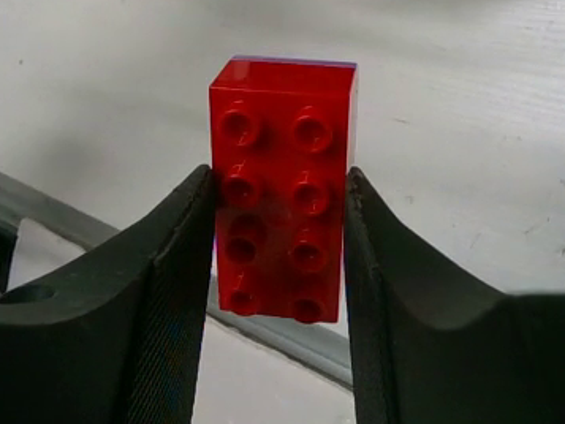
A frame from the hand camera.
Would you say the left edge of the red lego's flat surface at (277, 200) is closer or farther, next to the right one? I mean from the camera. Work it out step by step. Normal (right, down, forward): [-0.14, 0.49, -0.86]
Result: Farther.
